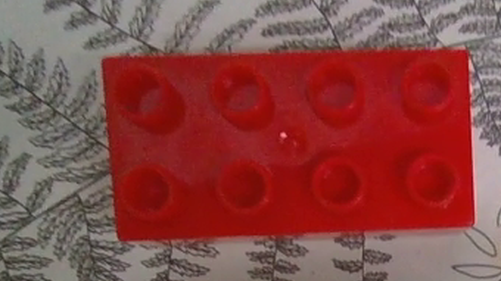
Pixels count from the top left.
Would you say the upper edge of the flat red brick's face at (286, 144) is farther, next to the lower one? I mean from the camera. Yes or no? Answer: Yes
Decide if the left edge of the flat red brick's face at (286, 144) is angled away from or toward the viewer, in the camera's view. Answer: Away
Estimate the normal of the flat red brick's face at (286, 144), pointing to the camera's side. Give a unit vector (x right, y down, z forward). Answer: (-0.22, -0.21, -0.95)
